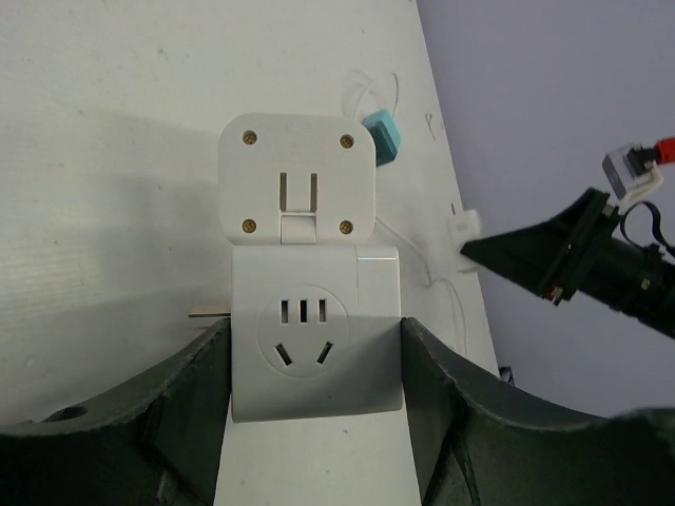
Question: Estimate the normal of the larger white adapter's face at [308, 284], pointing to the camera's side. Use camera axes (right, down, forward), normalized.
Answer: x=0.17, y=-0.13, z=-0.98

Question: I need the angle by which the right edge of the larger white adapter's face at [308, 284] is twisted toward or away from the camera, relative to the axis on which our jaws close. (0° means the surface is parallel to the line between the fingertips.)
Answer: away by 10°

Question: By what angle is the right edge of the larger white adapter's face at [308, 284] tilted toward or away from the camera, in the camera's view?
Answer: away by 6°

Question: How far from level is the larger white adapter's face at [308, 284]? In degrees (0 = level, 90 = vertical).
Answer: 48°

